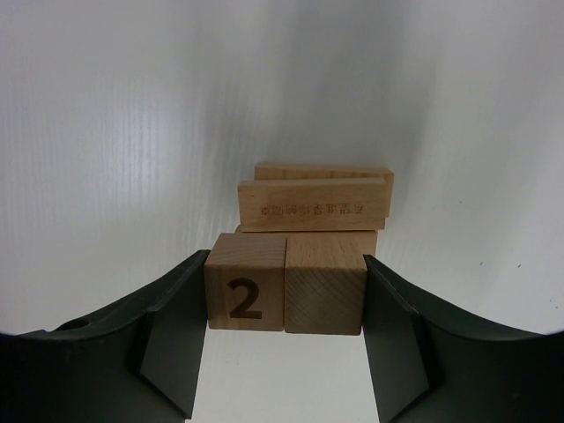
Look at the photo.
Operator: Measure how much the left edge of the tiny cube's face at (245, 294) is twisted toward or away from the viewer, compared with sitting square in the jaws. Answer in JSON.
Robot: {"direction": "away", "degrees": 3}
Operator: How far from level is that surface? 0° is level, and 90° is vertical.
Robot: 2°
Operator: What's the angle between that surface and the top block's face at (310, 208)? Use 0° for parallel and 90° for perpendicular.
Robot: 4°
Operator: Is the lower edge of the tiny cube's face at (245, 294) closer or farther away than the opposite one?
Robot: farther away
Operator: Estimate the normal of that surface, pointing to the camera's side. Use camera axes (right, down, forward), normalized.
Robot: x=-0.06, y=0.27, z=-0.96
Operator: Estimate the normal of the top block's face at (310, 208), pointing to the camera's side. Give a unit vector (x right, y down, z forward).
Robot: x=0.00, y=0.23, z=-0.97
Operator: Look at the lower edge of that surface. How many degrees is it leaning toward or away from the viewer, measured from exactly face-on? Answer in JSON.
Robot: {"direction": "away", "degrees": 13}
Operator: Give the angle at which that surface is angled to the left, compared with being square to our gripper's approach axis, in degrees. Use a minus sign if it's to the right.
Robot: 0
